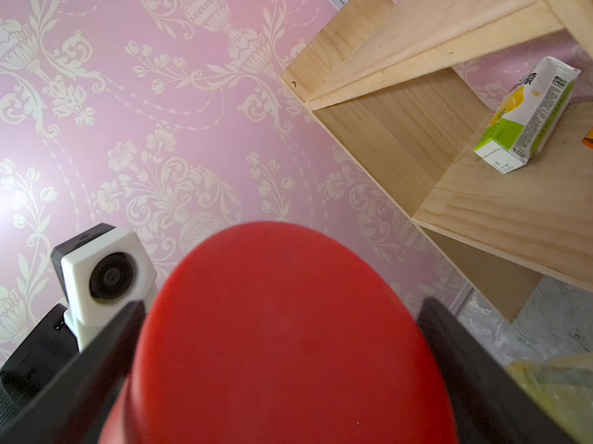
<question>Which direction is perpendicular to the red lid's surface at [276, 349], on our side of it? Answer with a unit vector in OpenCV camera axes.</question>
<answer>x=0.21, y=-0.56, z=-0.80</answer>
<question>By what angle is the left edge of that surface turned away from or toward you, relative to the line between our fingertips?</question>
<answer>9 degrees toward me.</answer>
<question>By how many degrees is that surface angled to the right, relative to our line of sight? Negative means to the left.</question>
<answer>10</answer>
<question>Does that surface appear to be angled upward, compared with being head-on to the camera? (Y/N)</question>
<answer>Y</answer>
